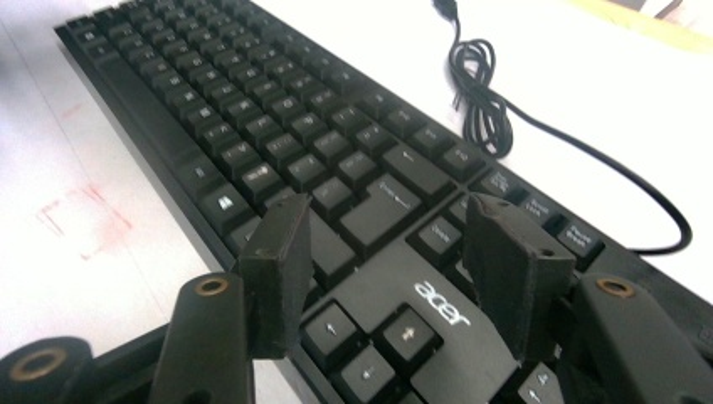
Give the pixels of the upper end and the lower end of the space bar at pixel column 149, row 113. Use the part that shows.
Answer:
column 107, row 61 and column 186, row 160
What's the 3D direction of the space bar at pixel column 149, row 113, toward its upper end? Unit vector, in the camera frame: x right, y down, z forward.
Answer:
(-0.66, -0.59, 0.47)
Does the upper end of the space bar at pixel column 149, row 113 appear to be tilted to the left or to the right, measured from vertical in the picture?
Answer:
to the left
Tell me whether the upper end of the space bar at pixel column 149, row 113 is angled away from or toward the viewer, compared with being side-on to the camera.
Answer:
away from the viewer
